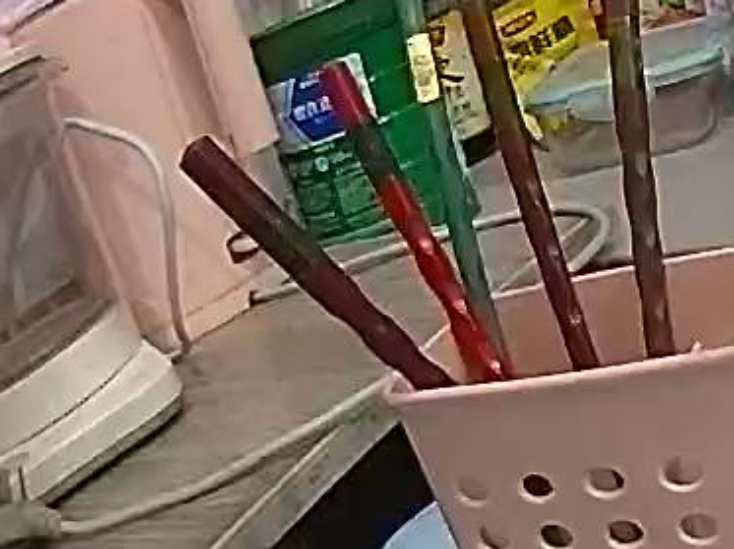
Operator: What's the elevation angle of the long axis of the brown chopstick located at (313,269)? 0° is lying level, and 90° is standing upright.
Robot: 66°
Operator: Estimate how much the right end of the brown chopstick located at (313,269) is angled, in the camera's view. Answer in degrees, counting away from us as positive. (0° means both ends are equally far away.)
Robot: 18
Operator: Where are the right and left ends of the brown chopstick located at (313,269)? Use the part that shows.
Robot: (442,393) and (188,145)
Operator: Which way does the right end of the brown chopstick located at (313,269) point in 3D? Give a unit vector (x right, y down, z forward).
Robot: (0.68, 0.65, 0.34)
